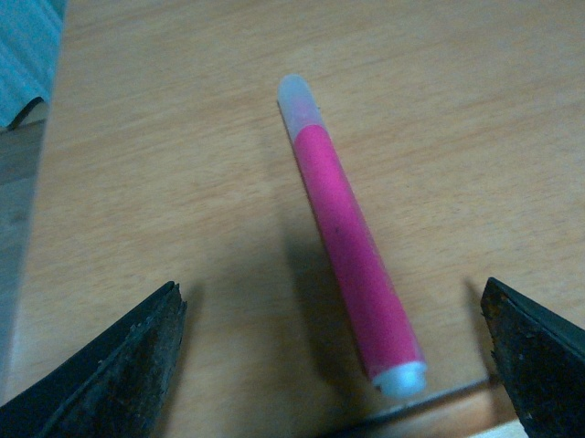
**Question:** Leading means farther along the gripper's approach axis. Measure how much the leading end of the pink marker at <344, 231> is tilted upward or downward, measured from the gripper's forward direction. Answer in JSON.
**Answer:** {"direction": "up", "degrees": 25}

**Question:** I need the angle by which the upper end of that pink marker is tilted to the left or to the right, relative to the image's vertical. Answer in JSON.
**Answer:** {"direction": "left", "degrees": 21}

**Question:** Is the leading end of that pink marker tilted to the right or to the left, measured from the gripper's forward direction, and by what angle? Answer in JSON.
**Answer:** {"direction": "left", "degrees": 15}

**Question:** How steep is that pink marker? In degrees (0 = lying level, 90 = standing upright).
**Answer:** 0 degrees

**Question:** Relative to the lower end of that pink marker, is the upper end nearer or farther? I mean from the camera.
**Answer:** Farther

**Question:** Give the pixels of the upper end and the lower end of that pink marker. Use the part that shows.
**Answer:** <284, 77> and <408, 396>

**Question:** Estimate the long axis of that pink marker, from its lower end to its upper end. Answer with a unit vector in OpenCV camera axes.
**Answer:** (-0.23, -0.79, 0.57)

